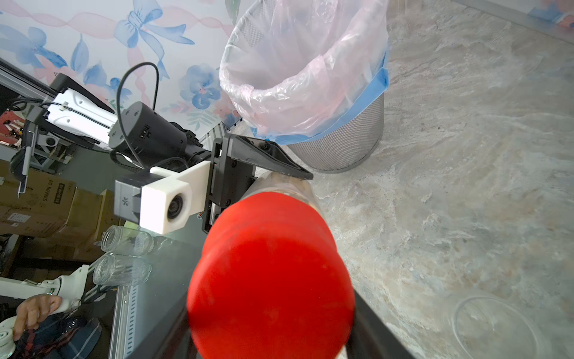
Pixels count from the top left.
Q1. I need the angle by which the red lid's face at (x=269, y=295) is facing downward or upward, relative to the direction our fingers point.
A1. Up by 18 degrees.

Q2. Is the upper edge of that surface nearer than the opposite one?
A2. Yes.

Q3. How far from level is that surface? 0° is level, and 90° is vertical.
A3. 45 degrees.

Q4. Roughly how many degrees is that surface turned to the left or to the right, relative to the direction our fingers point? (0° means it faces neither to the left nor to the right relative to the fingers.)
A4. Right by 1 degree.

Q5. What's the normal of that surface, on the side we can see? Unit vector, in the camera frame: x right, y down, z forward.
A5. x=0.07, y=0.15, z=-0.99

